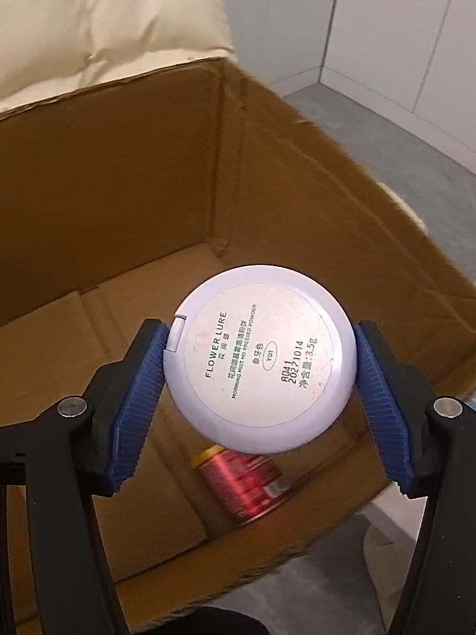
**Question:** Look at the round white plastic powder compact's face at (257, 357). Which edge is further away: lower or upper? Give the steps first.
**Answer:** Normal (right, down, forward): x=-0.04, y=-0.25, z=-0.97
Result: upper

